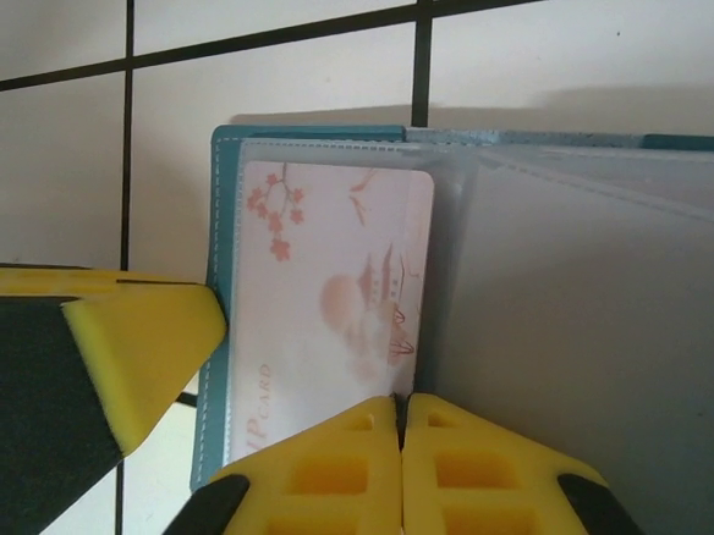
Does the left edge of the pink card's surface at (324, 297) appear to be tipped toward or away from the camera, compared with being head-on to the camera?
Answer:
Away.
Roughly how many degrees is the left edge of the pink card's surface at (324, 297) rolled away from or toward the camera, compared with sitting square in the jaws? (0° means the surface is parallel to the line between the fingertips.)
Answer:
Away by 34°.
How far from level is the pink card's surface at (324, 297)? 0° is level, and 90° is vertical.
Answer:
8°.
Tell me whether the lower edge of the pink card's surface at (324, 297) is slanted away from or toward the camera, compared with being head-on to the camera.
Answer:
Away.
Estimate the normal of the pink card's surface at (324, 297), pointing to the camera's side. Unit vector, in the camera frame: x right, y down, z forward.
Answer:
[-0.63, 0.07, -0.78]
